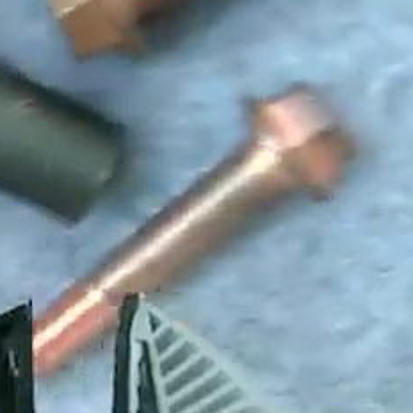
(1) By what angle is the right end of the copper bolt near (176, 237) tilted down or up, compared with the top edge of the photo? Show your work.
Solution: Ends: right (333, 113); left (26, 356)
Result: up by 38°
